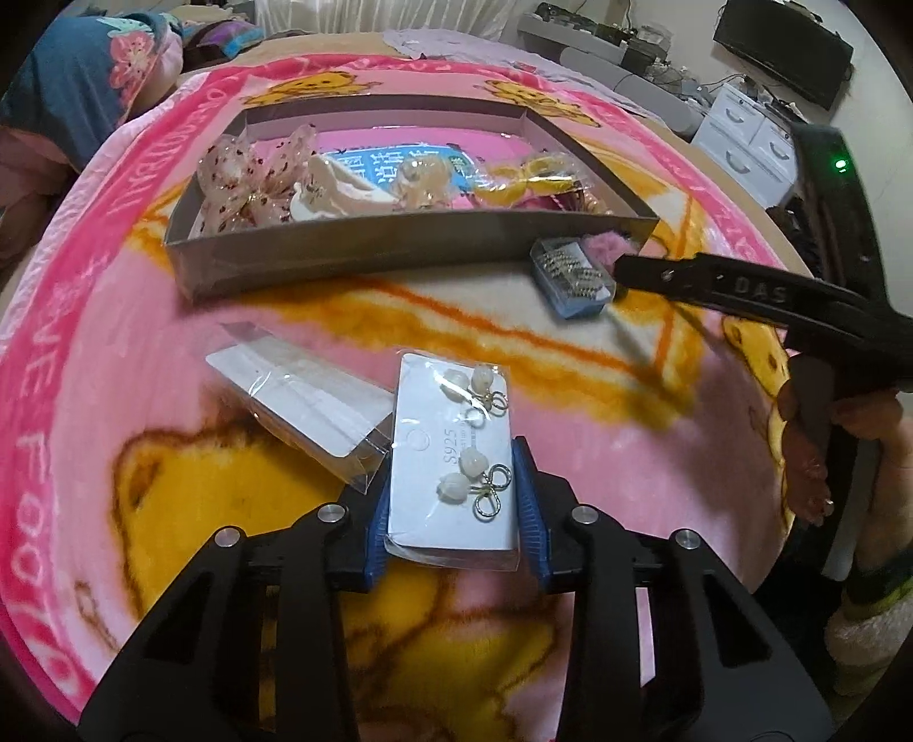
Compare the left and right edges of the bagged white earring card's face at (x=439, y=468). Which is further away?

Right

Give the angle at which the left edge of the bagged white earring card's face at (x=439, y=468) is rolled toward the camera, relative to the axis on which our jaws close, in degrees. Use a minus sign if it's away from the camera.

10

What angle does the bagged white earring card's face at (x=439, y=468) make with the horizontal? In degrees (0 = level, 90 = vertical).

1°

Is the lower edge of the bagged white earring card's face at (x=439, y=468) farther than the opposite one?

No

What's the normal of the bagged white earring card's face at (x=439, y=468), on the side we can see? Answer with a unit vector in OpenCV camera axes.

x=0.18, y=-0.50, z=-0.85

